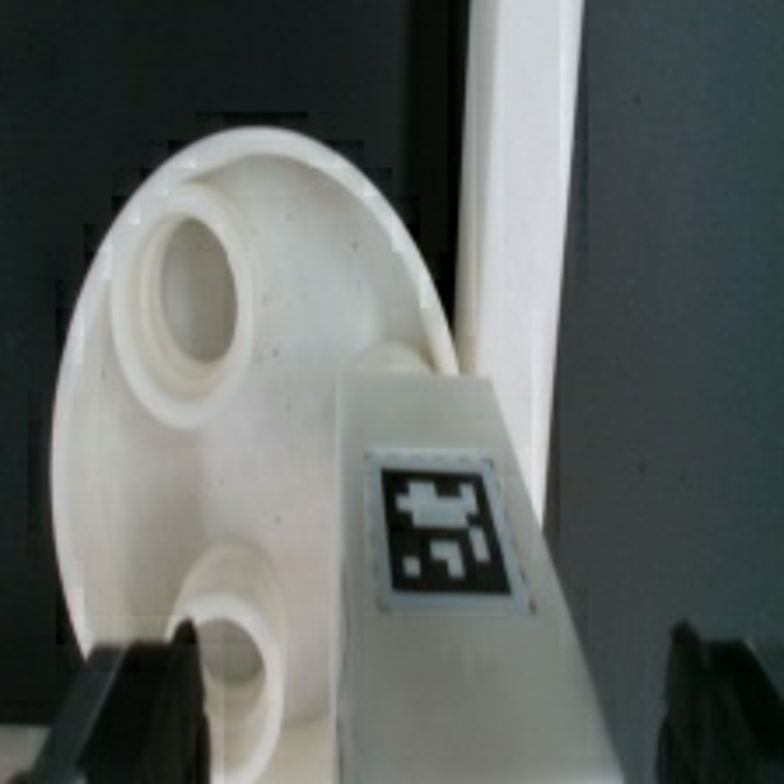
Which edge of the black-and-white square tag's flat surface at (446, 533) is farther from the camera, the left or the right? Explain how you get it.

Normal (right, down, forward): [0.09, -0.87, -0.49]
Result: right

